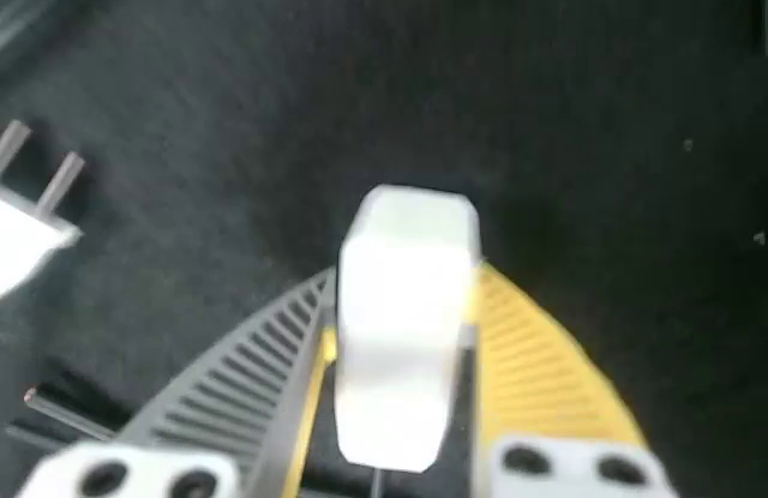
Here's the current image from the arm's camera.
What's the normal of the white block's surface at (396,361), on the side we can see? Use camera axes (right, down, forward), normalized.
(-0.13, 0.46, -0.88)
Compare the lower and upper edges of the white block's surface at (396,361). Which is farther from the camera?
The lower edge
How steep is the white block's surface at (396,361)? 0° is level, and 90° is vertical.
7 degrees
